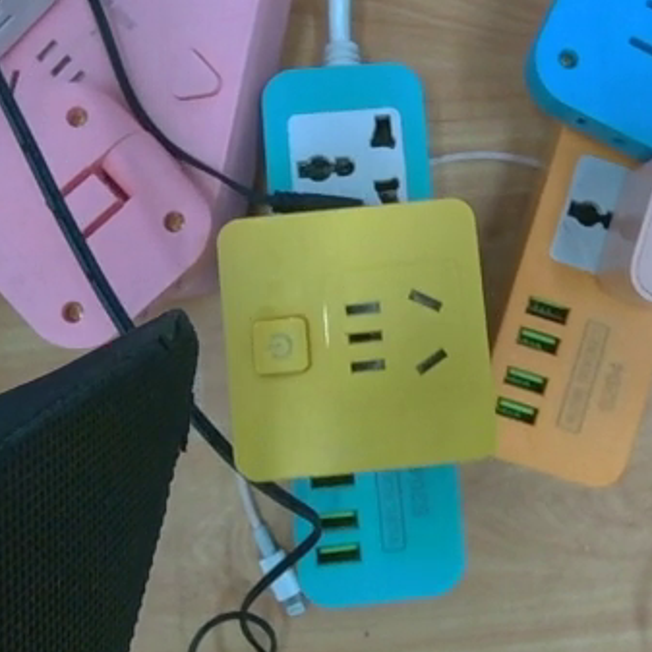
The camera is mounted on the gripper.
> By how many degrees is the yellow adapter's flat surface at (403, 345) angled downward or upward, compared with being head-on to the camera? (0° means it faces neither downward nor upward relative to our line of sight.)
down by 2 deg
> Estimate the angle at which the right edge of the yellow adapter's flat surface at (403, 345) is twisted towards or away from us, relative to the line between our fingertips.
0 deg
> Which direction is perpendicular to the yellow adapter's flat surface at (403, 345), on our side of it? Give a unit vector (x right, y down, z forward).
x=-0.13, y=0.02, z=-0.99
